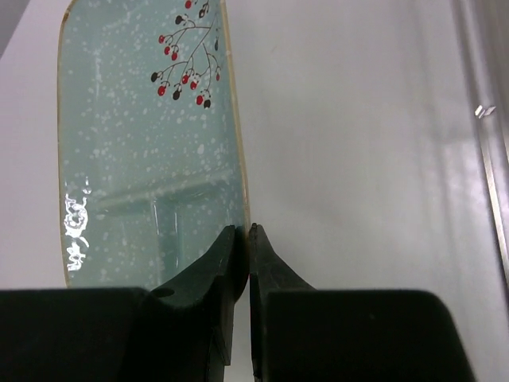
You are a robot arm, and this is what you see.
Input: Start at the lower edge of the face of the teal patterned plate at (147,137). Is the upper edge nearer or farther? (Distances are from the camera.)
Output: farther
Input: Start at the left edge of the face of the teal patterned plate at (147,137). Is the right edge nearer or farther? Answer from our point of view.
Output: nearer
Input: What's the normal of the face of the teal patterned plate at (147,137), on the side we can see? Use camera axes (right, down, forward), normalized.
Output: x=-0.32, y=-0.11, z=-0.94
